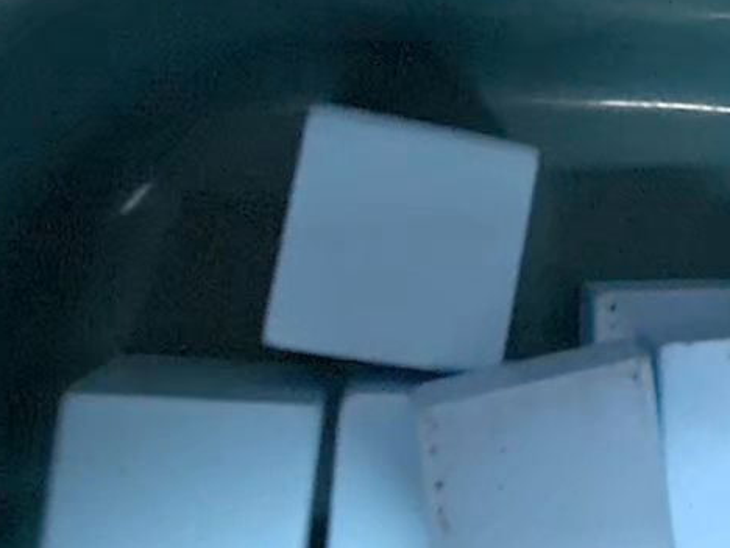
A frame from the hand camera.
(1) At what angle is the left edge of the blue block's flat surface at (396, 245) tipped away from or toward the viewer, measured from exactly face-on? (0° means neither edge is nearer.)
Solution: 4° away
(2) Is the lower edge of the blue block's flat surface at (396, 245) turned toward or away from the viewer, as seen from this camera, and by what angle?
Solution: 4° away
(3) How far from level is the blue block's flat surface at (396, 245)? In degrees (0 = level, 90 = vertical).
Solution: 2°
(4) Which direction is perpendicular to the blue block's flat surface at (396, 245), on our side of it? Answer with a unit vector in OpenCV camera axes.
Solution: (-0.10, 0.08, -0.99)
